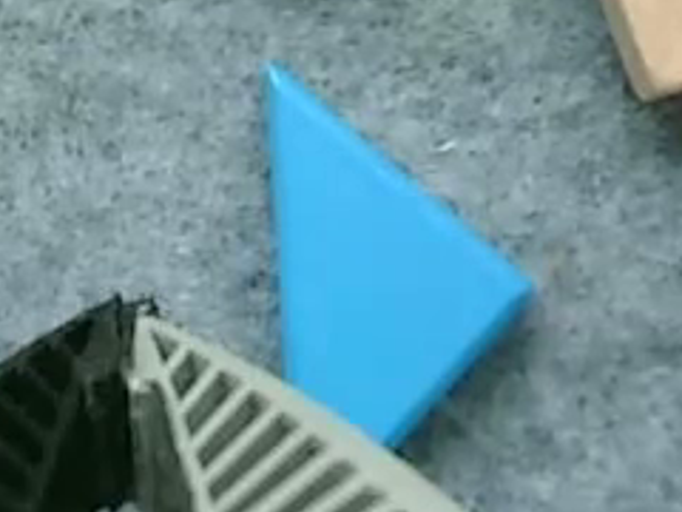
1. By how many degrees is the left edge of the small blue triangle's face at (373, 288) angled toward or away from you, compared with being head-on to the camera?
away by 2 degrees
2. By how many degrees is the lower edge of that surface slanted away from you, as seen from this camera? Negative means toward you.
0
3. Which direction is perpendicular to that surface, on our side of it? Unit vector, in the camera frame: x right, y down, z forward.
(-0.06, -0.02, -1.00)
